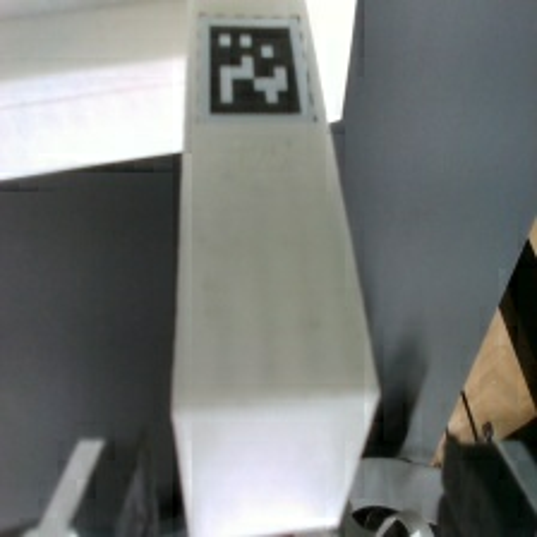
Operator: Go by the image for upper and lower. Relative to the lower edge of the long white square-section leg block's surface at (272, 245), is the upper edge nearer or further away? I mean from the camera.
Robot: further away
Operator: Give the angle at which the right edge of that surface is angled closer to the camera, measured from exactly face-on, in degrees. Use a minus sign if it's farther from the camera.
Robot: -5
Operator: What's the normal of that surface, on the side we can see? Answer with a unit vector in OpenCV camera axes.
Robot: (0.06, -0.64, -0.77)
